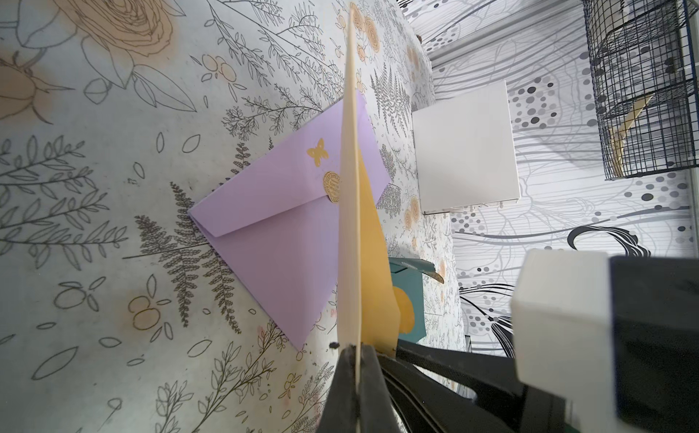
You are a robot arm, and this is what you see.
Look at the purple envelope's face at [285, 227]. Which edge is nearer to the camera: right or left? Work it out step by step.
Normal (right, down, forward): (0.84, -0.10, -0.54)
Result: left
